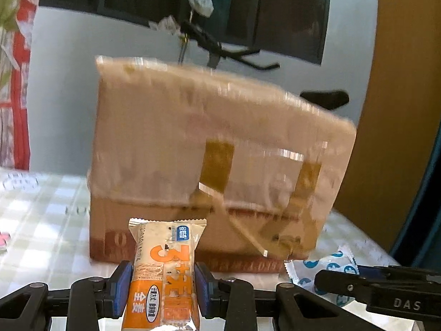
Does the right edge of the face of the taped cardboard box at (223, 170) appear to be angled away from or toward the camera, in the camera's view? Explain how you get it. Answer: Normal (right, down, forward): x=0.25, y=0.35, z=-0.91
Result: Away
